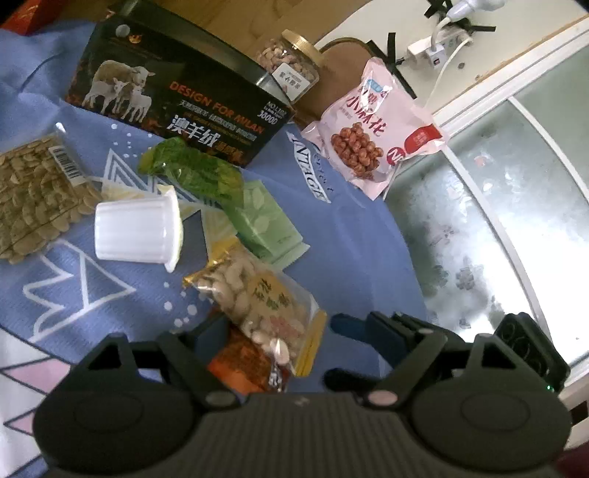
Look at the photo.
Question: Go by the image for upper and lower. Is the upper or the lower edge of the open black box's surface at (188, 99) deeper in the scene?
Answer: Lower.

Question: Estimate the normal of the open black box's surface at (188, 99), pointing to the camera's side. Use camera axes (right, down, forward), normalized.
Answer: x=0.32, y=0.79, z=-0.51

